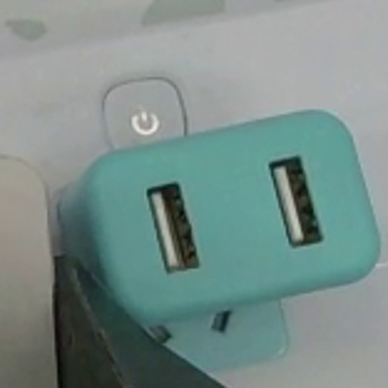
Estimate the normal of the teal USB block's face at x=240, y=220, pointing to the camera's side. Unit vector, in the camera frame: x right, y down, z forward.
(0.22, -0.11, -0.97)
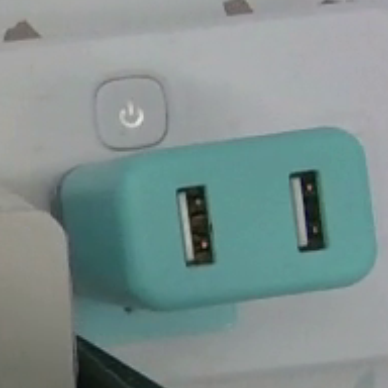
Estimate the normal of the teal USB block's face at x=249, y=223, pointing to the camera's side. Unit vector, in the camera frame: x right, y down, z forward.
(0.29, 0.00, -0.96)
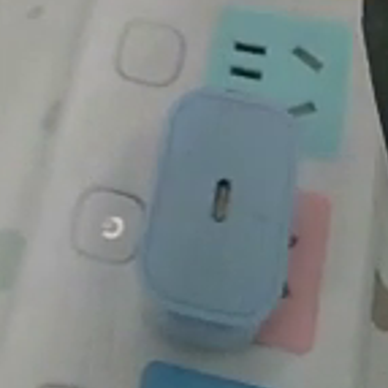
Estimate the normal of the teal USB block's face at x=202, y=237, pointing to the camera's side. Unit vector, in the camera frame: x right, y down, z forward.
(0.00, -0.24, -0.97)
